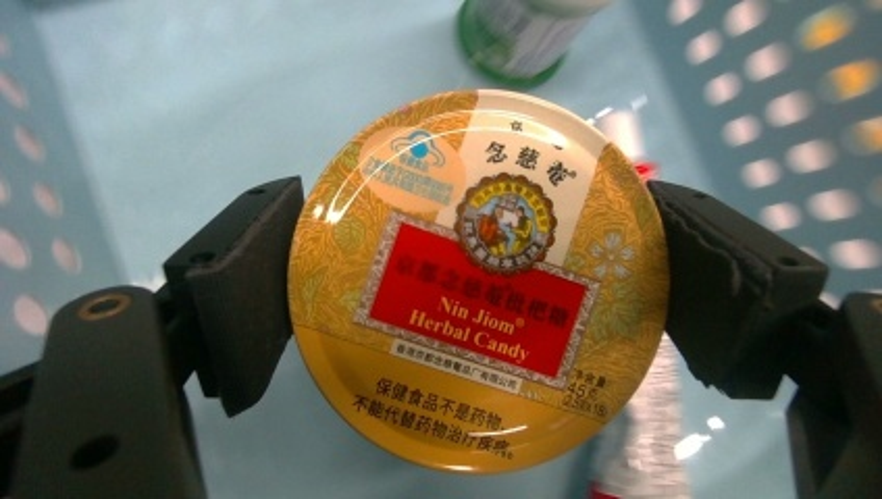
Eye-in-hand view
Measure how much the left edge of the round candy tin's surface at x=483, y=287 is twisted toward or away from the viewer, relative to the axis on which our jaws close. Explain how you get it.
Normal (right, down, forward): x=0.05, y=0.02, z=-1.00
Line between the fingertips: x=1.00, y=0.00, z=0.00
Result: toward by 3 degrees
